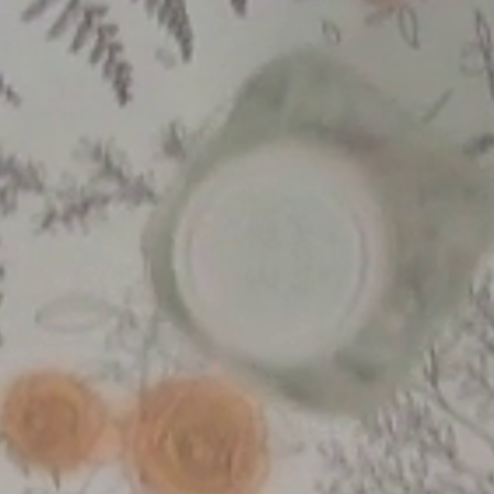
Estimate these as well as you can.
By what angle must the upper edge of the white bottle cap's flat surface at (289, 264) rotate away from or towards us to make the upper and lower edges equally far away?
Turn it away from us by 2 degrees.
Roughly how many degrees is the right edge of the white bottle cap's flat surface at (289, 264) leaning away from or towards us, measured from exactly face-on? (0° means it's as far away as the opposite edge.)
Towards by 7 degrees.
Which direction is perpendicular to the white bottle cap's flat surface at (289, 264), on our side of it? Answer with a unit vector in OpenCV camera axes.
[-0.15, 0.03, -0.99]
